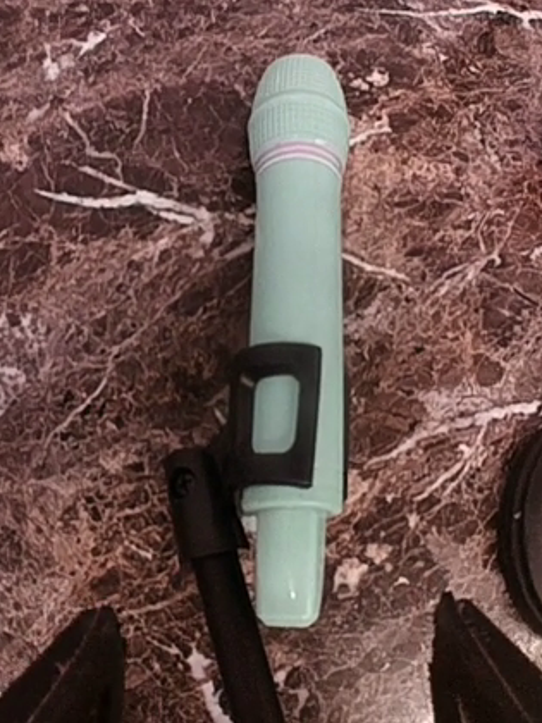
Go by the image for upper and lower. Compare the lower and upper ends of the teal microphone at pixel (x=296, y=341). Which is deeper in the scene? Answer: the upper end
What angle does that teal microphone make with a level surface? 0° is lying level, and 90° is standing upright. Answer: 4°
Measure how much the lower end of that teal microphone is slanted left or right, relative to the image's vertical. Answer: left by 1°
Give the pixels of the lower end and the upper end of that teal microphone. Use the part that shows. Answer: (x=288, y=626) and (x=299, y=55)
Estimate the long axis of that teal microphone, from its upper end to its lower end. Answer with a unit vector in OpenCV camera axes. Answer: x=-0.04, y=0.93, z=-0.37
